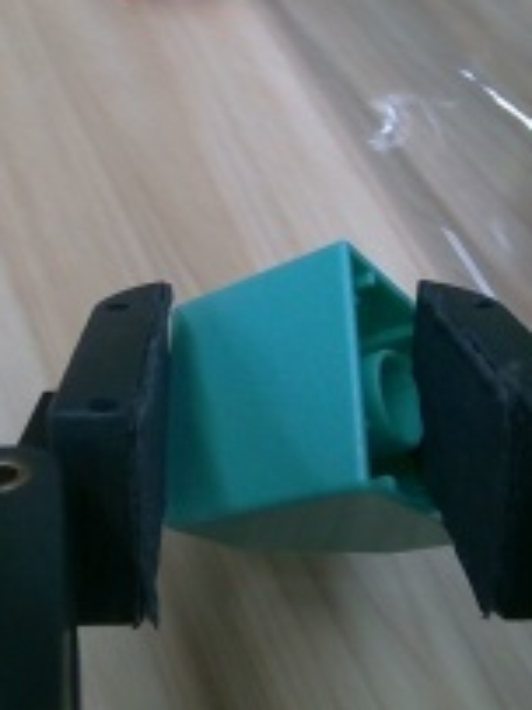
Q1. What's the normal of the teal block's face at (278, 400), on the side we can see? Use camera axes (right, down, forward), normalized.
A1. x=-0.53, y=-0.35, z=-0.77

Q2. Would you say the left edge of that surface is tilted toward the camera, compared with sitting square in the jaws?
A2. No.

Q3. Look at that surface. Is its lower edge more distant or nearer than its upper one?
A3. Nearer.

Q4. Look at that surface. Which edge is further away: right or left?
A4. Left.

